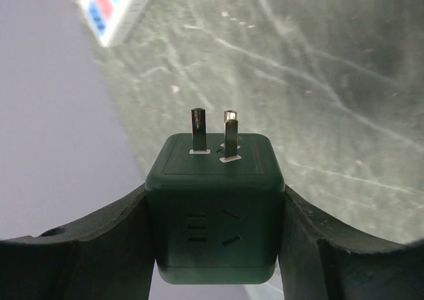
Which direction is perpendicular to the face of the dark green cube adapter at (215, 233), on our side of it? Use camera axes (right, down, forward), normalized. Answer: [-0.08, 0.38, -0.92]
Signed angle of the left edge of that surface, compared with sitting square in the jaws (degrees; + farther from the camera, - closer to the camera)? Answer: 0
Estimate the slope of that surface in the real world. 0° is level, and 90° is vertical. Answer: 48 degrees
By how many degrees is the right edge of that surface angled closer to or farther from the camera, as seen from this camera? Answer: closer to the camera by 5 degrees
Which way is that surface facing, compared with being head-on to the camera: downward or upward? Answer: downward
